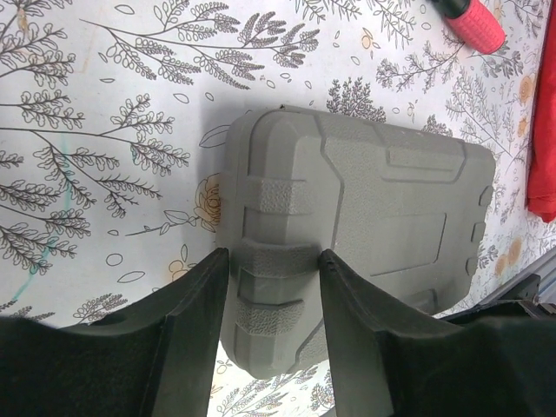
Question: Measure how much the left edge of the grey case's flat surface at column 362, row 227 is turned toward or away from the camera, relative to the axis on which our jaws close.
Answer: Toward the camera by 35 degrees

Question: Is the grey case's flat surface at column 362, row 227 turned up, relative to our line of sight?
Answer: No

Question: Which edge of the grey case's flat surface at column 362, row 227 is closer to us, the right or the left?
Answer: The left edge

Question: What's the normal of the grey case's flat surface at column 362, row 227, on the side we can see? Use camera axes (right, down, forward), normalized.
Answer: (0.58, 0.21, -0.79)

